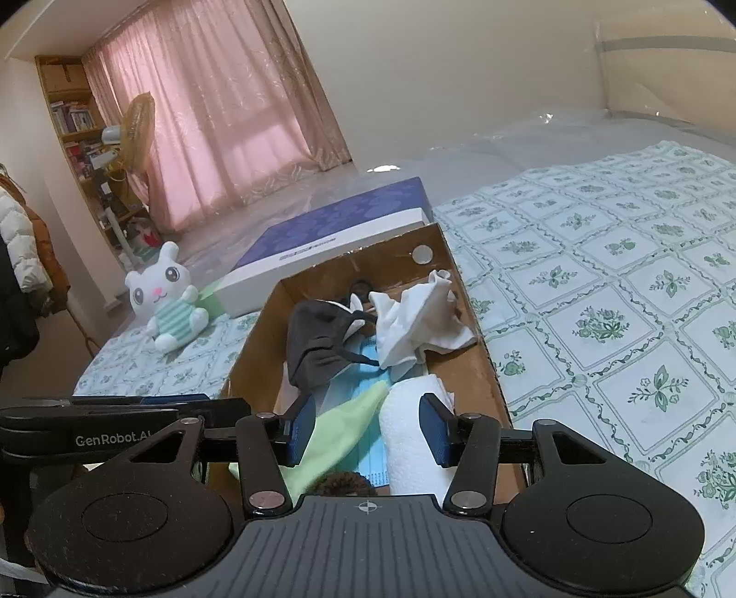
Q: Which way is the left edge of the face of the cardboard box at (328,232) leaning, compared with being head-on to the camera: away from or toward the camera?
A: Away from the camera
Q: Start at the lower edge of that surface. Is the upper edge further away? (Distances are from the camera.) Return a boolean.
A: True
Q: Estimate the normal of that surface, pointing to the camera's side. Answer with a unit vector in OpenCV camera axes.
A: x=-0.36, y=-0.80, z=-0.48
